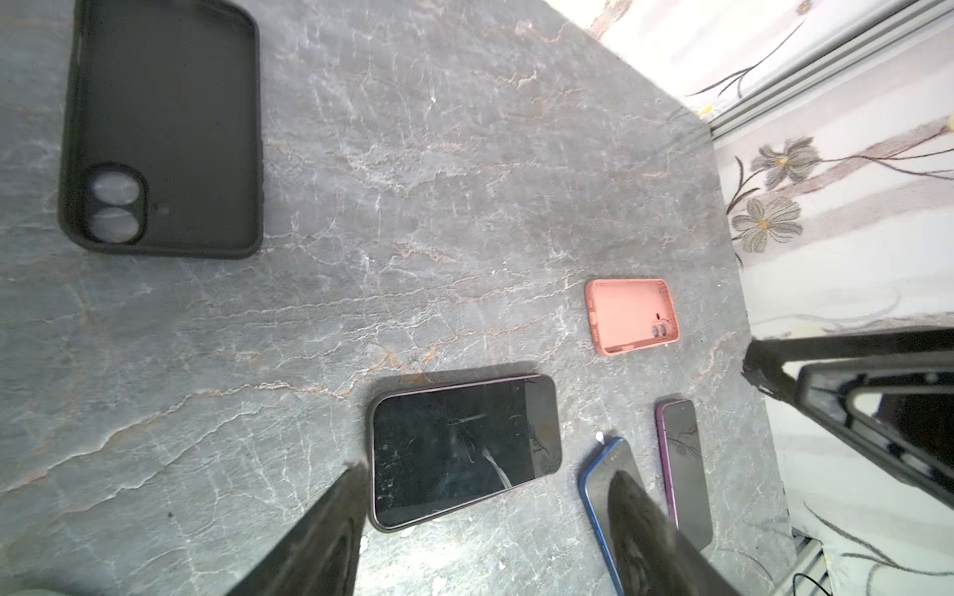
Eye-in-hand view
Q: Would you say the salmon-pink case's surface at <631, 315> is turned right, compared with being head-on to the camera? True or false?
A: true
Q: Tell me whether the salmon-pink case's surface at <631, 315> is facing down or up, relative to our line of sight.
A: up
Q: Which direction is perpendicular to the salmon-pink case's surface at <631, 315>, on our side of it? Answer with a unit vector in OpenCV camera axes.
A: [0.53, -0.17, -0.83]
